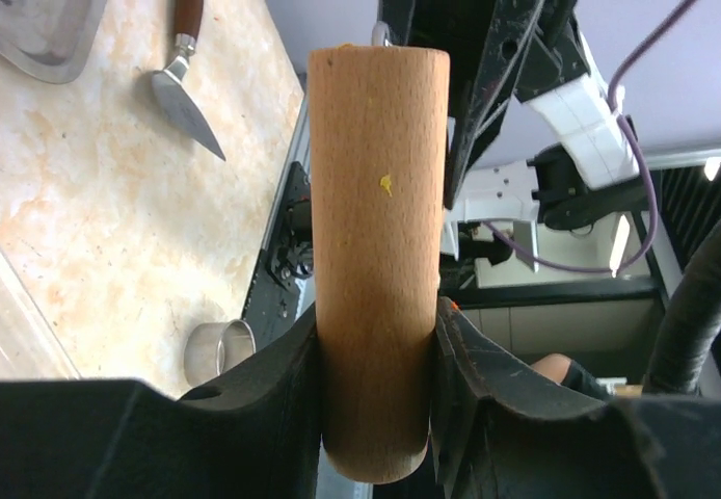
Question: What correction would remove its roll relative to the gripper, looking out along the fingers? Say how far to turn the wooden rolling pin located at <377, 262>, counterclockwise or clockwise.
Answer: turn it CCW by 2 degrees

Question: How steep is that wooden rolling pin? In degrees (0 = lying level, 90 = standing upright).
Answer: 10 degrees

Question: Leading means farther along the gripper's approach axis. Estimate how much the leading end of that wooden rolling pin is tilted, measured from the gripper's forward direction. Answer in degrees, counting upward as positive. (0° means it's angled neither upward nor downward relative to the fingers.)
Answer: 56

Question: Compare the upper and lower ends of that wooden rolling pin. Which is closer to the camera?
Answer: upper

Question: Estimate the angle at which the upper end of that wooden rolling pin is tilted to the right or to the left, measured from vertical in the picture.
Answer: right by 2 degrees

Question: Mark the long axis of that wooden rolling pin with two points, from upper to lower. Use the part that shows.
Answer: <383, 46> and <372, 482>

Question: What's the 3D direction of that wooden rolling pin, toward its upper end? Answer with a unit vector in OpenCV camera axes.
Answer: [0.01, -0.96, -0.28]

